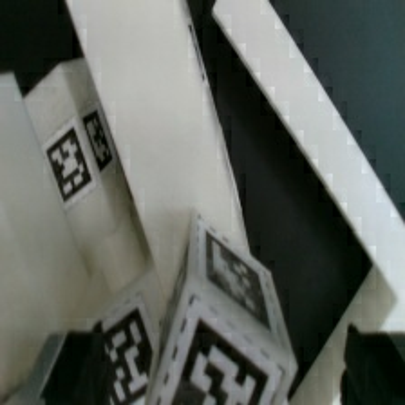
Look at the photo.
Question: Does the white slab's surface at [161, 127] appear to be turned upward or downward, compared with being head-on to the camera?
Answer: Down.

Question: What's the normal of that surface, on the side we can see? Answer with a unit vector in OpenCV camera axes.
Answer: [-0.04, 0.29, -0.96]

